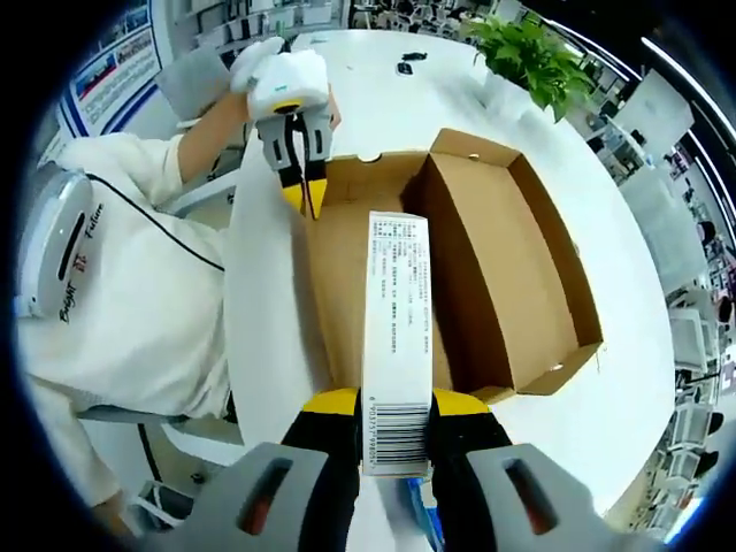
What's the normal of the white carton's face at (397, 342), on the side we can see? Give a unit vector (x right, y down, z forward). [0.00, -0.31, -0.95]
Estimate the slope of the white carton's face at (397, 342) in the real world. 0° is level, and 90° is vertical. 5°
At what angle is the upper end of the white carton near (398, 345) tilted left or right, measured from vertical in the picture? 1° right
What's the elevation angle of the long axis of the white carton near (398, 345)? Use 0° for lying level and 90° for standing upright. 3°
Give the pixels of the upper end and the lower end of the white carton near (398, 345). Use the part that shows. (399, 212) and (395, 476)
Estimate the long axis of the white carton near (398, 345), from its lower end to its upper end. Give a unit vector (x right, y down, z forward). [0.04, -0.95, 0.31]
